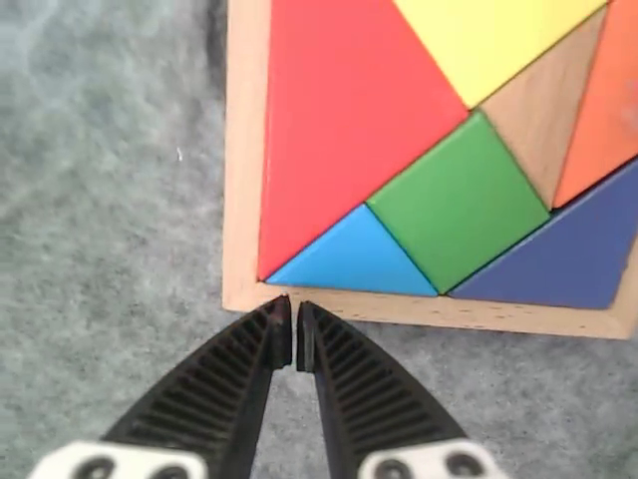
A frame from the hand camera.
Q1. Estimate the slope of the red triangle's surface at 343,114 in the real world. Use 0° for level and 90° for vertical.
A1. 1 degree.

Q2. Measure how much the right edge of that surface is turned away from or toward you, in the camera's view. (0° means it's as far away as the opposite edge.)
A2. 4 degrees away from me.

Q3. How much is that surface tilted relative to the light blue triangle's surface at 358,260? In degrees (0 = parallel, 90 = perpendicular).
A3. 2 degrees.

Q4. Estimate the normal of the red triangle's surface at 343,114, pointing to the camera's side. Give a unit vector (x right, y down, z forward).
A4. x=0.02, y=0.30, z=-0.95

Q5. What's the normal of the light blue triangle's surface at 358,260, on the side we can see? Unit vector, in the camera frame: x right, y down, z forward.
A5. x=0.02, y=0.32, z=-0.95

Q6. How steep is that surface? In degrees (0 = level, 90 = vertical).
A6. 3 degrees.

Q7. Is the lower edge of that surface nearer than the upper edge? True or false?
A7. False.

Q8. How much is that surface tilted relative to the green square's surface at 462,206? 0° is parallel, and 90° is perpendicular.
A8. 2 degrees.

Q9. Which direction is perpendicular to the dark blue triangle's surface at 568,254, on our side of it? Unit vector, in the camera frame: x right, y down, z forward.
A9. x=0.06, y=0.31, z=-0.95

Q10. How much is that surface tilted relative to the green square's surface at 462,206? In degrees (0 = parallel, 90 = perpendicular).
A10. 1 degree.

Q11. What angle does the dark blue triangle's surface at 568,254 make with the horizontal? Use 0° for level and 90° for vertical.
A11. 3 degrees.

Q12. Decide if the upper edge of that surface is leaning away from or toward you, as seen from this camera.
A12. Toward me.

